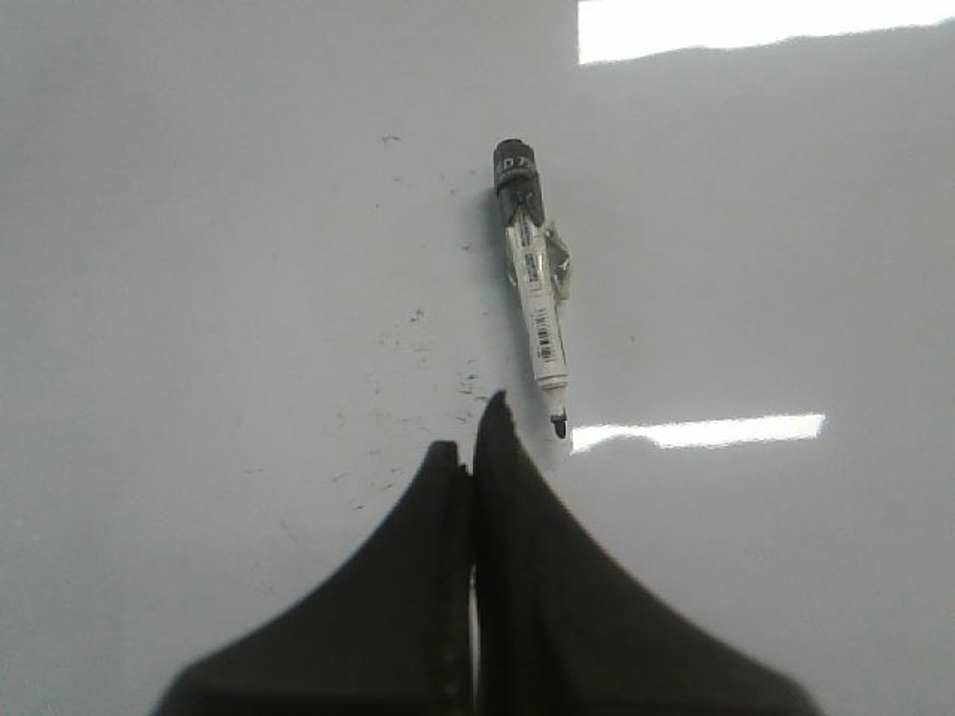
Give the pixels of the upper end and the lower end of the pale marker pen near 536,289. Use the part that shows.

507,139 and 564,437

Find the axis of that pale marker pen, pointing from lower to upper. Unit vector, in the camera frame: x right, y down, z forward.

x=-0.17, y=-0.98, z=0.13

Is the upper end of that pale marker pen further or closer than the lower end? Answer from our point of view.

further

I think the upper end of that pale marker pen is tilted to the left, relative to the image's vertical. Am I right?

yes

